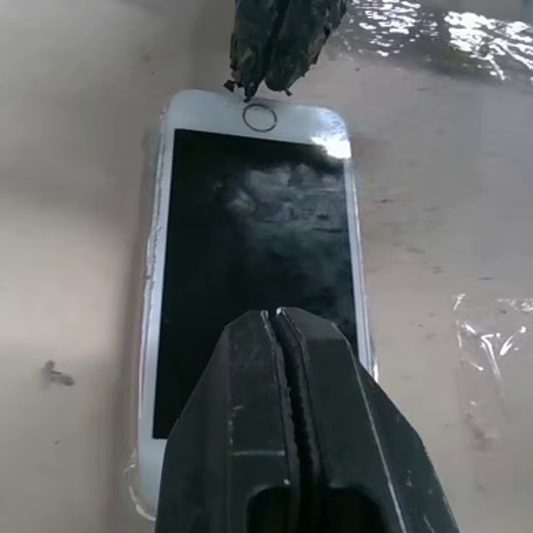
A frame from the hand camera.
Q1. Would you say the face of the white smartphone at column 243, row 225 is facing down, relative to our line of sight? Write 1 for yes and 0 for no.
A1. 0

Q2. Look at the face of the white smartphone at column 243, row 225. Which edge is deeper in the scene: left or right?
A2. The right edge.

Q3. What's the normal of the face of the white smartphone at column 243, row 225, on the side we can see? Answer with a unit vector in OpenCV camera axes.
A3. x=0.21, y=-0.48, z=-0.85

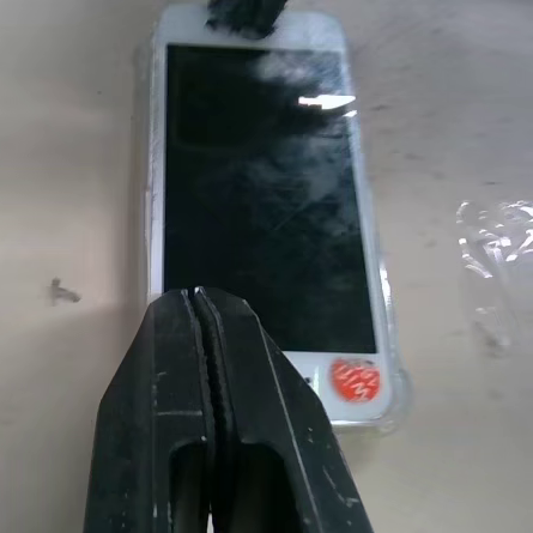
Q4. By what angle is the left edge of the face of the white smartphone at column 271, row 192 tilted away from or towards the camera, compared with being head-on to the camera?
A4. 17 degrees towards the camera.

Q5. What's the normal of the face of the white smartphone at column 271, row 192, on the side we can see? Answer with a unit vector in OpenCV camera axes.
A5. x=0.26, y=-0.35, z=-0.90

